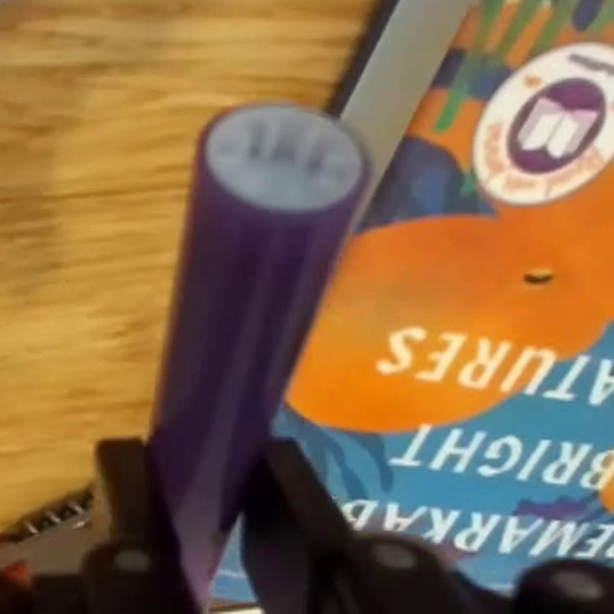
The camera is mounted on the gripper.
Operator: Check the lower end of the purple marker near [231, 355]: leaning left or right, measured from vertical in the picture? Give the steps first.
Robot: Ends: lower [166, 593]; upper [300, 106]
Result: Left.
